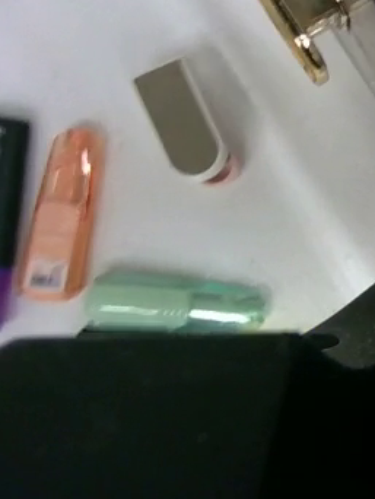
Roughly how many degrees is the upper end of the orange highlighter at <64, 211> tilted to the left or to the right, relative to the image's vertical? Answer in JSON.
{"direction": "right", "degrees": 10}
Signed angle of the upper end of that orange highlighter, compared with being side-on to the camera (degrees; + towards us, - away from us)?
1
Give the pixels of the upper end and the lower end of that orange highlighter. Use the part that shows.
<80, 126> and <48, 299>
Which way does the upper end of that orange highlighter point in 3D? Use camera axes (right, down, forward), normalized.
[0.11, -0.99, -0.07]
